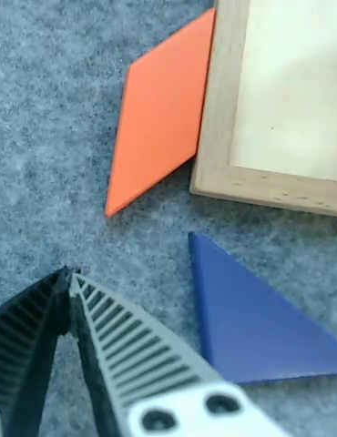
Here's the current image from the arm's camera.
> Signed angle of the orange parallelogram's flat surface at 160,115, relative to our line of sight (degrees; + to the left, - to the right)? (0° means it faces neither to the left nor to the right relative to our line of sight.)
-8
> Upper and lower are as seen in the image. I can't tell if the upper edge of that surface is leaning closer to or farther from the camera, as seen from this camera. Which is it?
farther
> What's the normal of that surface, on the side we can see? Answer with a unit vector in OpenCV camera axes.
x=0.16, y=-0.08, z=-0.98
